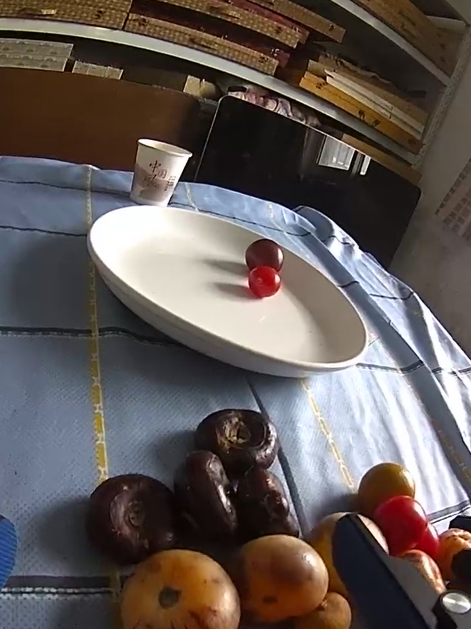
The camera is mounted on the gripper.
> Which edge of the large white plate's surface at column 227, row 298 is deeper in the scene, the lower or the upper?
The upper edge.
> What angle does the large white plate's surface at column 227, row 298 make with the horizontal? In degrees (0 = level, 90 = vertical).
1°.
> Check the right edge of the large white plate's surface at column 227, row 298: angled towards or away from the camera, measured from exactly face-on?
Away from the camera.
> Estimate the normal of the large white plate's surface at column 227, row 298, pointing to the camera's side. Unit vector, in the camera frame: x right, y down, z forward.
(0.39, -0.79, -0.48)
